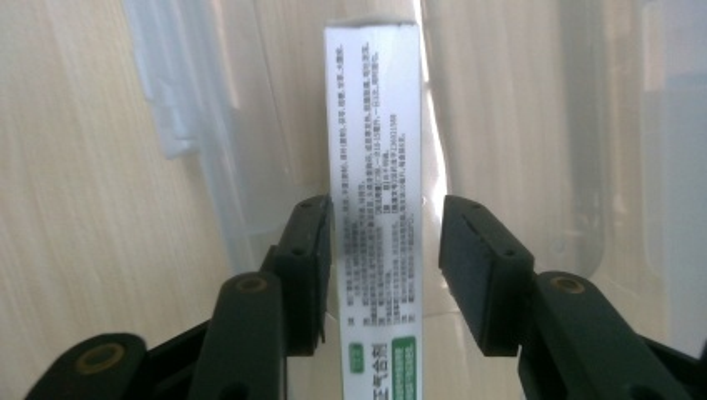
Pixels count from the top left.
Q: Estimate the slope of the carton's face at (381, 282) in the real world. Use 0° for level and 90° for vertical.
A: 5°
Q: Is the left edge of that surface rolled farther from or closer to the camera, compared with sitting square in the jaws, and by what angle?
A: 1° closer
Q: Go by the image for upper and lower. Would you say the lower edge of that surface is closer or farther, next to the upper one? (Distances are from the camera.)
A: farther
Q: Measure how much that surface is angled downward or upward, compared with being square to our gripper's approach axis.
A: 10° up
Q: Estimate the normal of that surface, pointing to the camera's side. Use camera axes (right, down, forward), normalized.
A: x=0.02, y=0.14, z=-0.99
